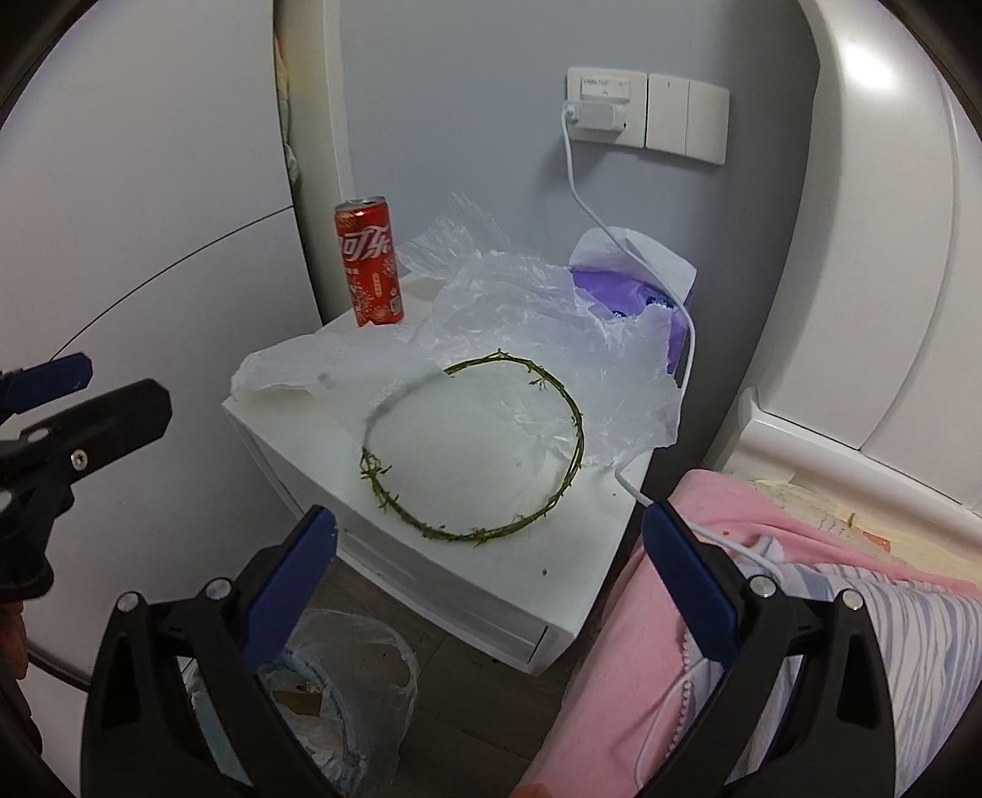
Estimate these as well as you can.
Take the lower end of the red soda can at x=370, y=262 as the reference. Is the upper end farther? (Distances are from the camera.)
No.
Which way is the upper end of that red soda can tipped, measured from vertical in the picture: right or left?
Left.
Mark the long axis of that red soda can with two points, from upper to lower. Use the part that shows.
x=362, y=198 and x=381, y=325
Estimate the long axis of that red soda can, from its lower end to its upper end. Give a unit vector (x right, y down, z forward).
[0.00, -0.75, -0.66]
